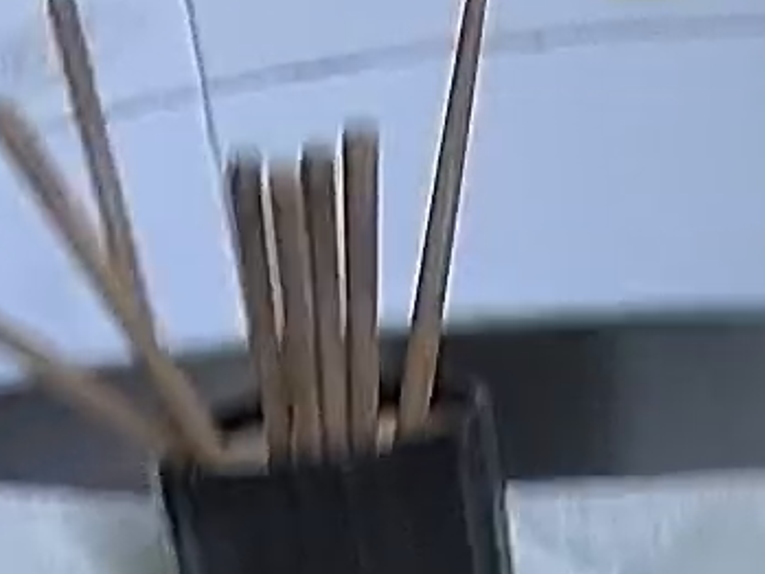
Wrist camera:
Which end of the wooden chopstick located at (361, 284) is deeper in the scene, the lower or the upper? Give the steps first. Ends: upper (358, 121); lower (365, 448)
Axis, lower to upper (right, down, forward): [0.00, -0.68, -0.73]
Result: The lower end
